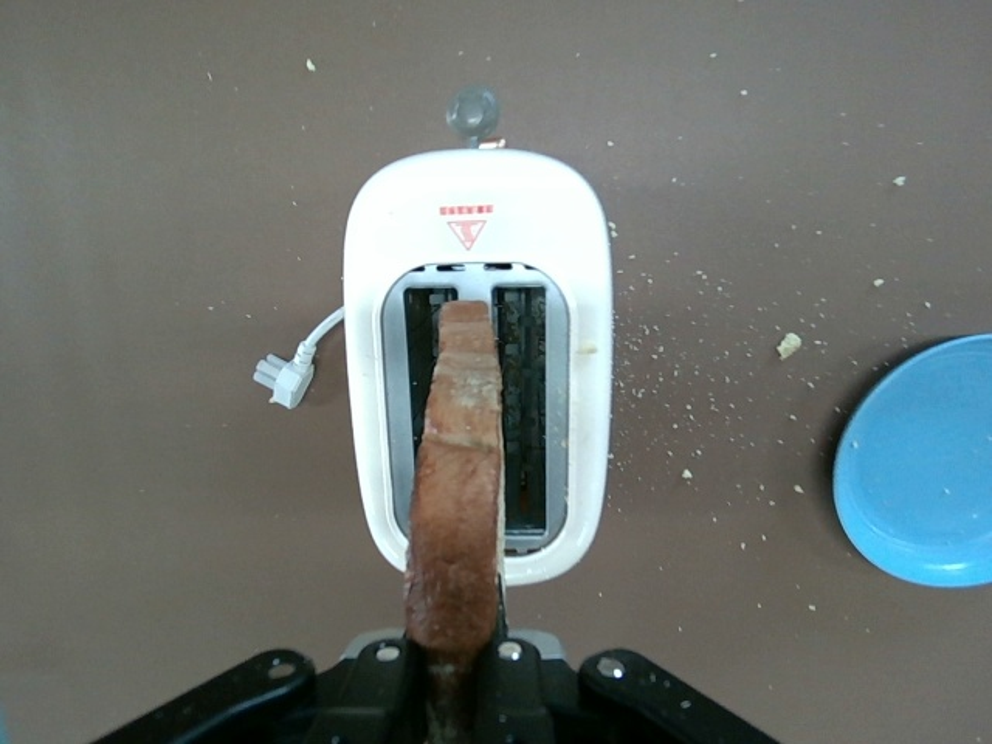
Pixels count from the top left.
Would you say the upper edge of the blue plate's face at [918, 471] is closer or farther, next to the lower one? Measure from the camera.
closer
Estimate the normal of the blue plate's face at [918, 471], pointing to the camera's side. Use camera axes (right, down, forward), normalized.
x=-0.03, y=0.26, z=-0.97
